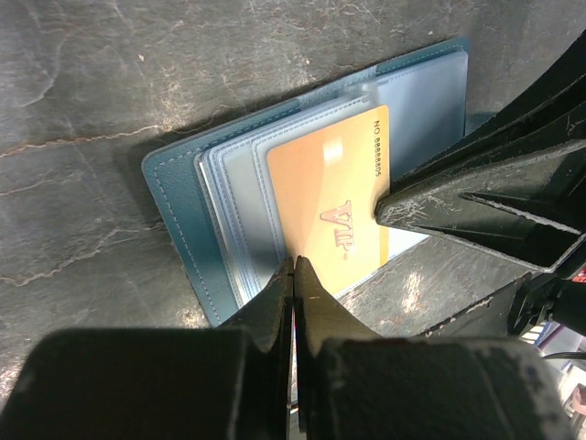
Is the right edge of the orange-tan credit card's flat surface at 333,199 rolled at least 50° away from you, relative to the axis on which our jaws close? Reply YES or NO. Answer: NO
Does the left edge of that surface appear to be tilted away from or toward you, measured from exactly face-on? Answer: toward
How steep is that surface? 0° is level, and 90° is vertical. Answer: 4°
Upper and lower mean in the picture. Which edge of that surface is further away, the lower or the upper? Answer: lower
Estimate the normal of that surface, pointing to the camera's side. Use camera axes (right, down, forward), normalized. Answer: x=0.50, y=0.40, z=-0.77
